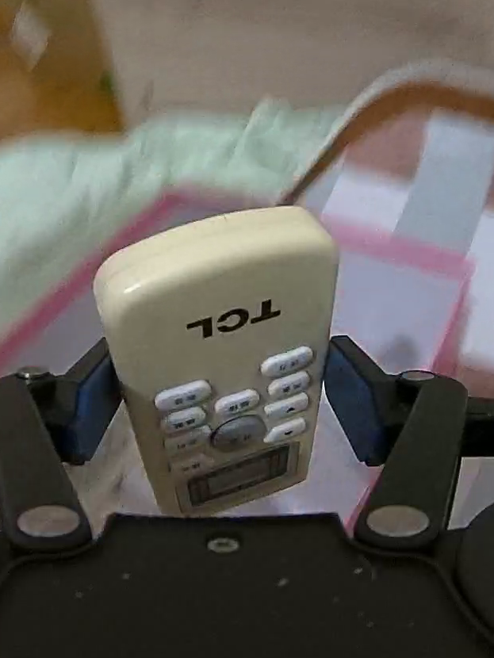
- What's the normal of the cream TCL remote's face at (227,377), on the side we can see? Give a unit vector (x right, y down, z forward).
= [0.30, 0.62, -0.73]
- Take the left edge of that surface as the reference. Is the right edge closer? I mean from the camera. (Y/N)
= N
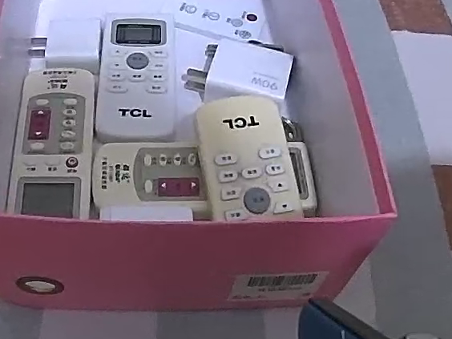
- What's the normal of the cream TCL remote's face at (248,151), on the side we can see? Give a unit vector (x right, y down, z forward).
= [0.09, -0.34, -0.94]
